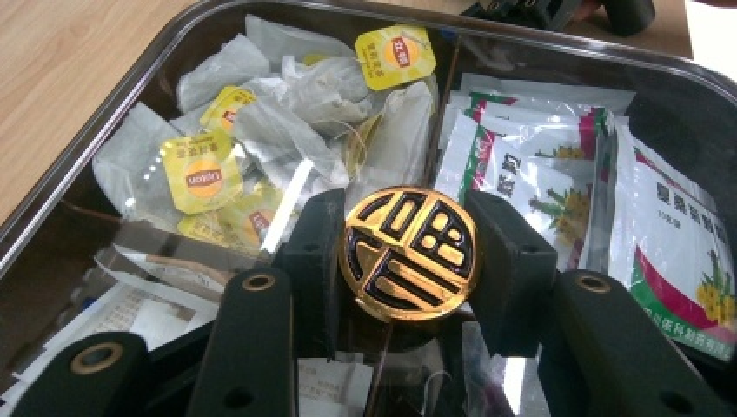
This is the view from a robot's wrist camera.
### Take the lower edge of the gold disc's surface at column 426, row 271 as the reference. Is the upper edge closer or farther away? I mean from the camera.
Farther away.

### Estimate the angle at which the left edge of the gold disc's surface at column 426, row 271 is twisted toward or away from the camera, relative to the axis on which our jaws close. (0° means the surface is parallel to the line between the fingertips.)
Away from the camera by 3°.

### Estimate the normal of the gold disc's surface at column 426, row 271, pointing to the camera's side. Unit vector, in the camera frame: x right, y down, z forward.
(-0.05, -0.42, -0.91)

